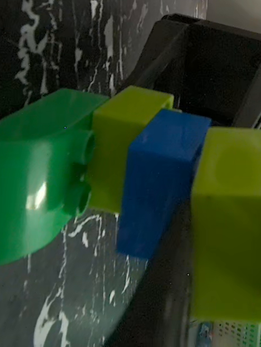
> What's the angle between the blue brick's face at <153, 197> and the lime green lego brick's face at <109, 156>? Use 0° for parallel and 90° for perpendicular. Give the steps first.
Normal (right, down, forward): x=-0.36, y=0.53, z=-0.77
Other normal: x=-0.39, y=0.40, z=-0.83
Result: 8°
